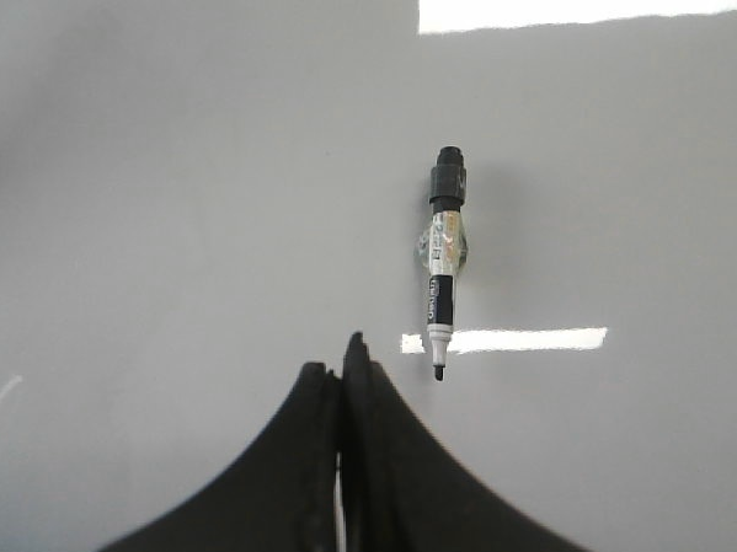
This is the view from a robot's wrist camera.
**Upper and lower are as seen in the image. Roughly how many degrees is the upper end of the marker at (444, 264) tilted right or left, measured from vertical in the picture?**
Right by 4 degrees

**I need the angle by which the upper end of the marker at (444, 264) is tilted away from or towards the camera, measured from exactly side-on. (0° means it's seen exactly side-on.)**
Away from the camera by 15 degrees

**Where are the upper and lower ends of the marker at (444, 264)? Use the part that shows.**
(452, 146) and (437, 380)

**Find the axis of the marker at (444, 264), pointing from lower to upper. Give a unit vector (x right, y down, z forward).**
(0.09, -0.97, 0.23)

